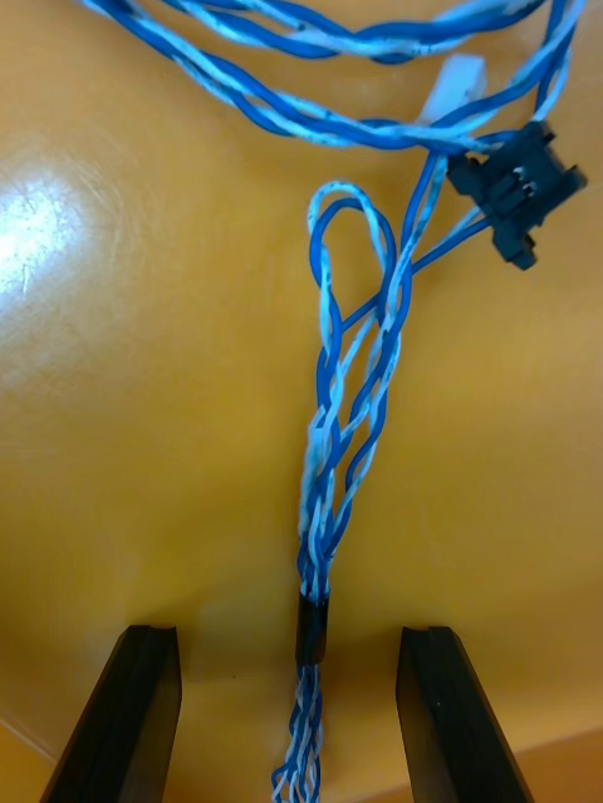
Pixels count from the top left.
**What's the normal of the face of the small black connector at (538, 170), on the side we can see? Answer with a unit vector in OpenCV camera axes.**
[-0.46, 0.34, -0.82]

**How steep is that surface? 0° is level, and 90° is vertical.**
28 deg

